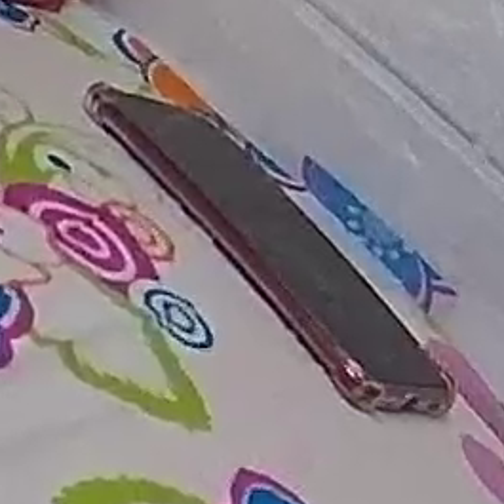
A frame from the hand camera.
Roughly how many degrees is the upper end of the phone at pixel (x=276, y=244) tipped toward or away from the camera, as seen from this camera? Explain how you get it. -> Ends: upper (x=103, y=77); lower (x=434, y=425)
Axis, lower to upper (right, down, forward): x=-0.65, y=-0.63, z=0.43
Result: 25° away from the camera
